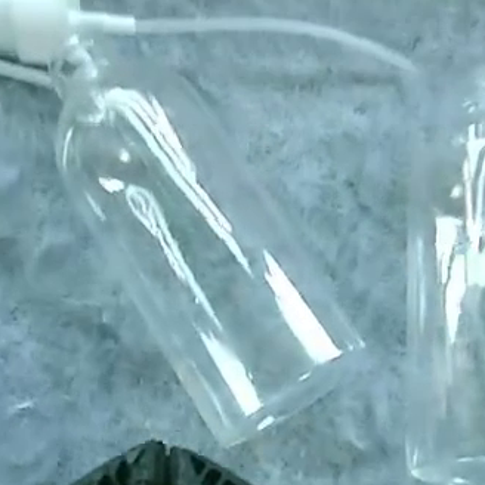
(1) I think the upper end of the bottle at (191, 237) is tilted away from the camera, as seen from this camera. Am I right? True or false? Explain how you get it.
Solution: Ends: upper (73, 44); lower (298, 411)
Axis, lower to upper (right, down, forward): [-0.51, -0.80, 0.30]
Result: True.
